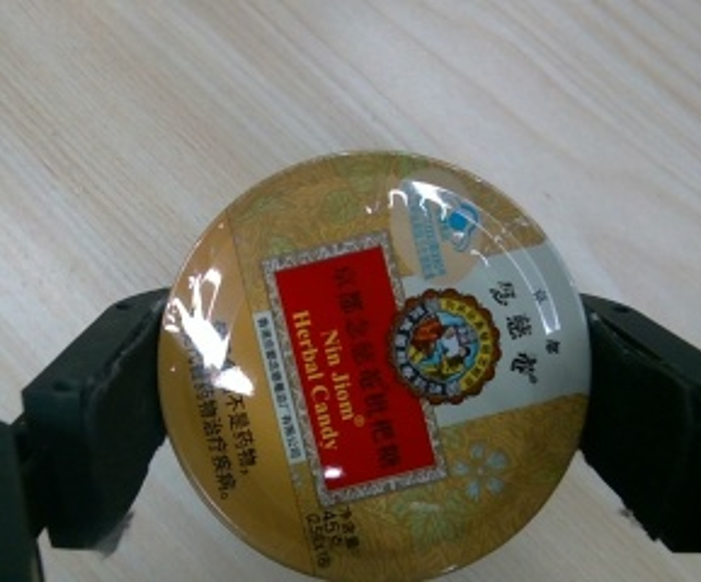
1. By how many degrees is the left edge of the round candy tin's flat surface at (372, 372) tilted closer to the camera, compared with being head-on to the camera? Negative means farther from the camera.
5
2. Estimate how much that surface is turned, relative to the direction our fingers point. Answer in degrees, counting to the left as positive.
1
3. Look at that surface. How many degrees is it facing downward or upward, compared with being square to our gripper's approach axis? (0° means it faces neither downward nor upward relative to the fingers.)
21° upward
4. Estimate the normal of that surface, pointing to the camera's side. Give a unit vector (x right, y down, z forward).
x=0.05, y=-0.05, z=-1.00
